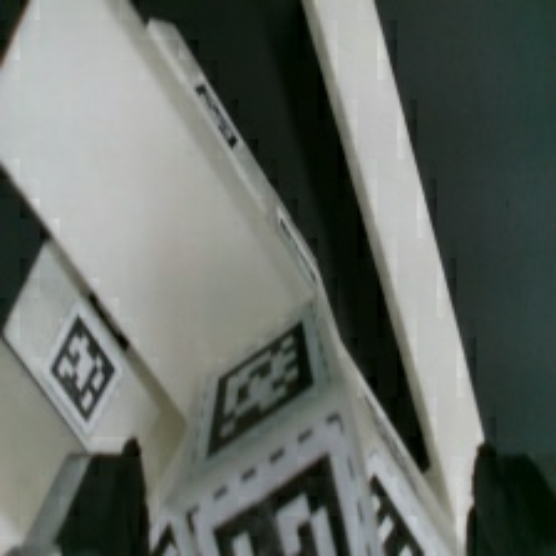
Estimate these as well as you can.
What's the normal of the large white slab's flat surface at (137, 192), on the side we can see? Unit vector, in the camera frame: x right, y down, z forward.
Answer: x=0.03, y=0.27, z=-0.96
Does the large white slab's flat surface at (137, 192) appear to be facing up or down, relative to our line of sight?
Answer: down
